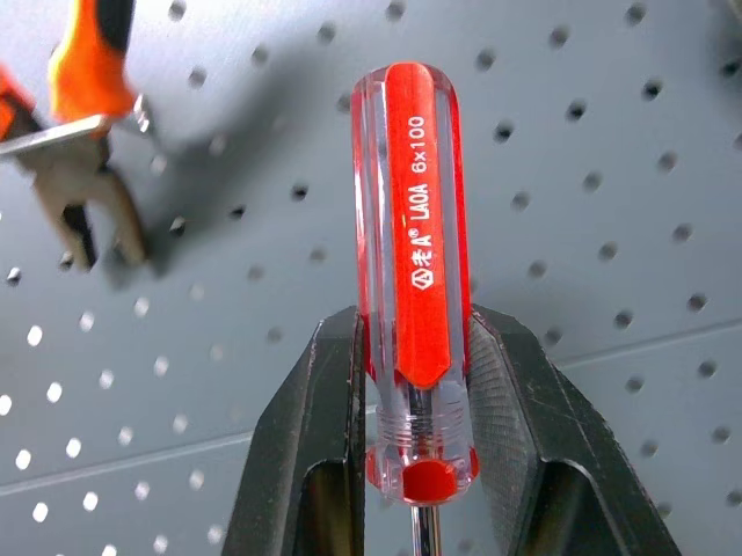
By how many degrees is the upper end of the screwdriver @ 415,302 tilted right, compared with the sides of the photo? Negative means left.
-3
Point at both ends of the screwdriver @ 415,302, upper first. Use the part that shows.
404,62 and 426,555
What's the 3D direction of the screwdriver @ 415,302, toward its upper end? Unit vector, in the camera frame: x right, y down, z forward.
x=-0.04, y=-1.00, z=0.04
